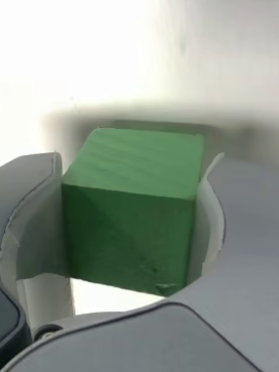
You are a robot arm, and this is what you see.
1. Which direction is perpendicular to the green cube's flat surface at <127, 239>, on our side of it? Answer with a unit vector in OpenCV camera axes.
(-0.13, 0.45, -0.88)
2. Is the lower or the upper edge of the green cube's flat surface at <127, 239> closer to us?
upper
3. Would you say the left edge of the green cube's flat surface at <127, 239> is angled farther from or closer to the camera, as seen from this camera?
farther
